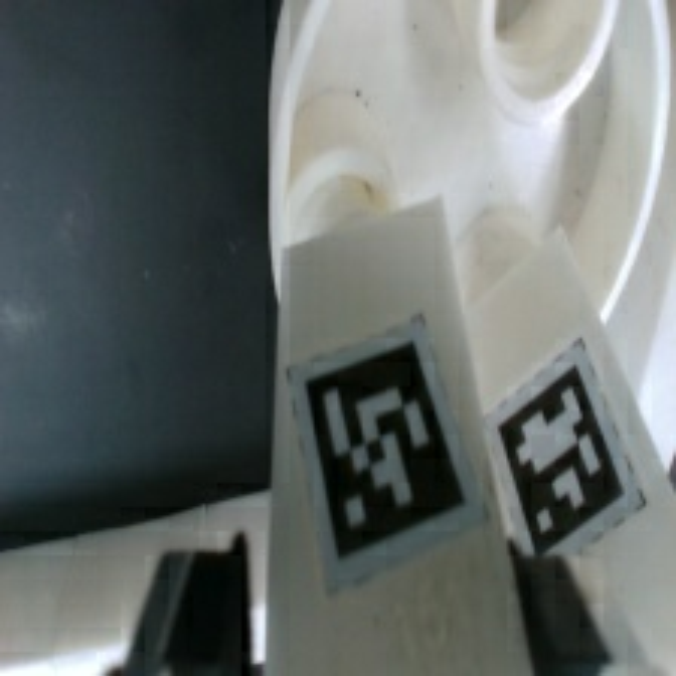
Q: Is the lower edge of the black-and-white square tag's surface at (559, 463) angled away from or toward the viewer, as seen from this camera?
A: Toward
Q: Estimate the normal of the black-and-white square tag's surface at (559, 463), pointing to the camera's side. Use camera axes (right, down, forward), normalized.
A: (-0.47, -0.45, -0.76)
